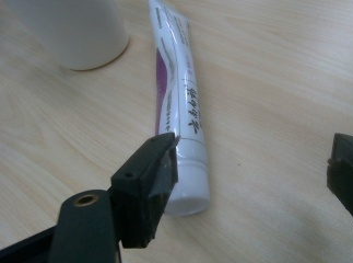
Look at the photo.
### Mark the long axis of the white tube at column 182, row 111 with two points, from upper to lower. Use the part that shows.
column 165, row 0 and column 199, row 213

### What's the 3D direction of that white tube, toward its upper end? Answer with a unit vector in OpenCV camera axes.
(-0.10, -0.80, 0.59)

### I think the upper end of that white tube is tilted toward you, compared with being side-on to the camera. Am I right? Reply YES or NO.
NO

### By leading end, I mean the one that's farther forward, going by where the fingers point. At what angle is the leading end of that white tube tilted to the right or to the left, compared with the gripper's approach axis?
17° left

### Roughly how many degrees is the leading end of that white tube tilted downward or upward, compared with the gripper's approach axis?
38° up

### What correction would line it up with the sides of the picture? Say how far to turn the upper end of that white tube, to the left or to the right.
Turn it 9° right

